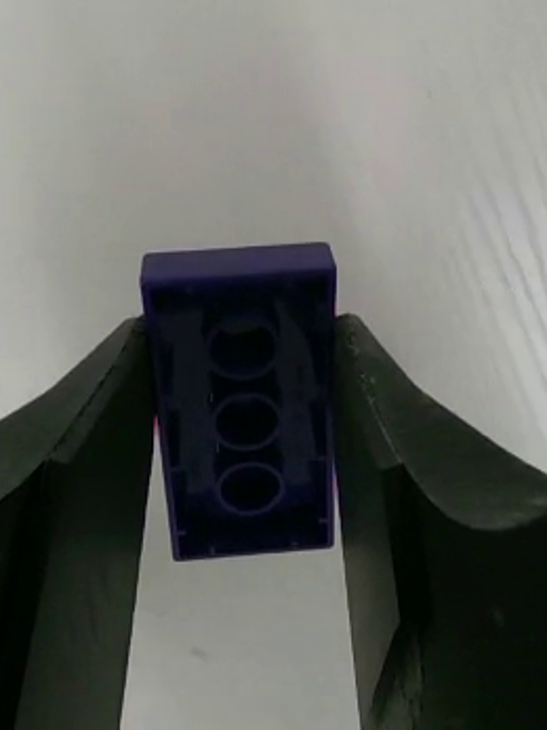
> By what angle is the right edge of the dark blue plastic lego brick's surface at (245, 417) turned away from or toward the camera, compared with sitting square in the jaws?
away from the camera by 5°
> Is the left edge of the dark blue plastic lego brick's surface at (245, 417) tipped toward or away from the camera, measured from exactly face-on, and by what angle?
toward the camera by 4°
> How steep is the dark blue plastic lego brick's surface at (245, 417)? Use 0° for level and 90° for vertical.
33°
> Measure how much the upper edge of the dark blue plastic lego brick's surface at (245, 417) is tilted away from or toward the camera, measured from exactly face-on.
toward the camera by 40°
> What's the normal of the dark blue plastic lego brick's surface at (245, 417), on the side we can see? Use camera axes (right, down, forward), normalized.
x=0.08, y=0.59, z=-0.80
